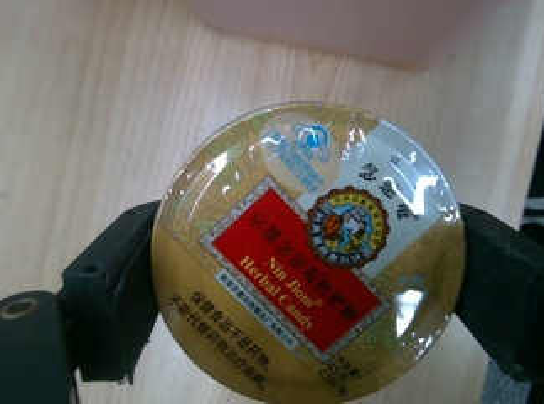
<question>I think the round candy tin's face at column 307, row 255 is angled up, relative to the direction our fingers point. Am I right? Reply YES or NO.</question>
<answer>YES</answer>
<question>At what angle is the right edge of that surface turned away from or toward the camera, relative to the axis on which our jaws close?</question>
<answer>Away from the camera by 1°.</answer>
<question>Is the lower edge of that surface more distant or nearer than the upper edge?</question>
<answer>More distant.</answer>
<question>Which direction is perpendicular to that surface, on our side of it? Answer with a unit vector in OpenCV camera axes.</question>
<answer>x=0.04, y=0.09, z=-1.00</answer>
